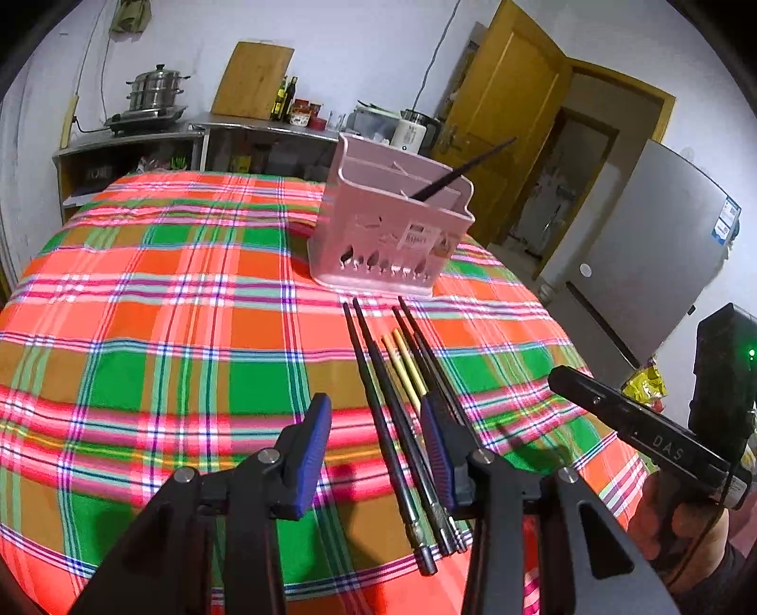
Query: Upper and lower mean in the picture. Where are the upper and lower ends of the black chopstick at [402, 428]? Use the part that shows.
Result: [353, 298] and [451, 554]
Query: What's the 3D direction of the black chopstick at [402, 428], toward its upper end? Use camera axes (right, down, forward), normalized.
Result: [-0.30, -0.67, 0.68]
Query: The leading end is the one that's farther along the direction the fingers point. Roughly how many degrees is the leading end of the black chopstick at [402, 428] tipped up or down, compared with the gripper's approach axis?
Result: 32° up
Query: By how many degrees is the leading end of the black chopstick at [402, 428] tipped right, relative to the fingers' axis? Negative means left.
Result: -19
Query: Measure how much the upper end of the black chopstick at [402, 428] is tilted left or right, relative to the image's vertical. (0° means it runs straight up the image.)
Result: 21° left
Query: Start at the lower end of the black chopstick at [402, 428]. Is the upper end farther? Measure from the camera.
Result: yes
